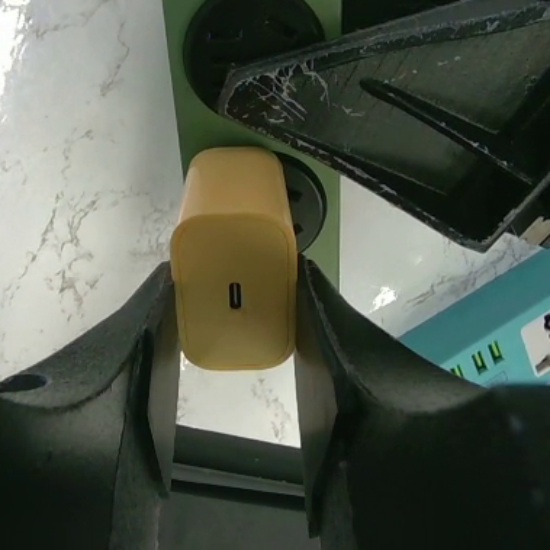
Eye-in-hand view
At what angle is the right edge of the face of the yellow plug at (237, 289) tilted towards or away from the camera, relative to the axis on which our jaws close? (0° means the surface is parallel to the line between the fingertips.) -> 0 degrees.
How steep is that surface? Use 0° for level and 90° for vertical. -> 15 degrees.
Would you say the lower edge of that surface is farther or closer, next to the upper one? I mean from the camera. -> Farther.
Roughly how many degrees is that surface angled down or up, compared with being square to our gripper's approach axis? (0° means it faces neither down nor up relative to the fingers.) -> Up by 29 degrees.
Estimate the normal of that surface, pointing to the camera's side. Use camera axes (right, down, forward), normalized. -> x=0.04, y=0.48, z=-0.88
